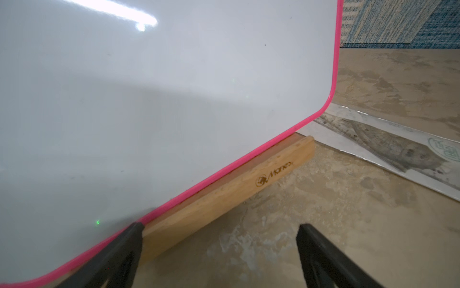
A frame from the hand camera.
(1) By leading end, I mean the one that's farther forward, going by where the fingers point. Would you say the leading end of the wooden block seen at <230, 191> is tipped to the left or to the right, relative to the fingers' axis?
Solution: Right.
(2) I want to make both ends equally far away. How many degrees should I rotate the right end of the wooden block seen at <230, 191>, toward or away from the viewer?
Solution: Turn it toward the viewer by 12°.
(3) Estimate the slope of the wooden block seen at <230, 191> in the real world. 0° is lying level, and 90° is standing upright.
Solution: 1°.
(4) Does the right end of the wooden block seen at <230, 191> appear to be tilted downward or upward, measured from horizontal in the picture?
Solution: Up.
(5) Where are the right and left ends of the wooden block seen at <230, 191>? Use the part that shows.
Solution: <313, 138> and <135, 252>
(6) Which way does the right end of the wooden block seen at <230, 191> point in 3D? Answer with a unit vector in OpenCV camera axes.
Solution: x=0.85, y=-0.44, z=0.28
